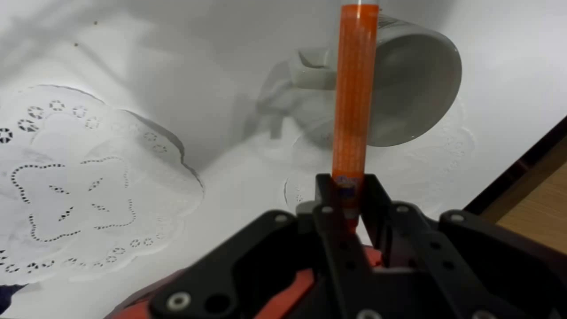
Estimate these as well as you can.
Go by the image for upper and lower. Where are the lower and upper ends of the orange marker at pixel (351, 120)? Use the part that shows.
(346, 230) and (357, 0)
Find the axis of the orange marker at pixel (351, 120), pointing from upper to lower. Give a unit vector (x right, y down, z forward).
x=0.02, y=0.95, z=0.30
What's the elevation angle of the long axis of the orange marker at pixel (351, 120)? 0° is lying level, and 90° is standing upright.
21°
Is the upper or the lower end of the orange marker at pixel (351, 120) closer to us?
the upper end
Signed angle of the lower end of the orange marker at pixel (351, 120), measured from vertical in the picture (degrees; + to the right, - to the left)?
-3
